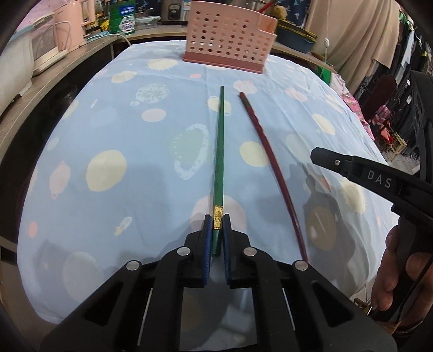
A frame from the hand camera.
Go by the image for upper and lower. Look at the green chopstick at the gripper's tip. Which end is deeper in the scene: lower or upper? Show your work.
Ends: upper (221, 85); lower (216, 256)
Axis, lower to upper (right, down, forward): (0.04, -0.84, 0.55)
Result: The upper end.

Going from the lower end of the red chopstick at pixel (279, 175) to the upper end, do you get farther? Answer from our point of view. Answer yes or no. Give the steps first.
Ends: upper (240, 92); lower (306, 262)
Axis, lower to upper (right, down, forward): (-0.18, -0.85, 0.49)
Result: Yes.

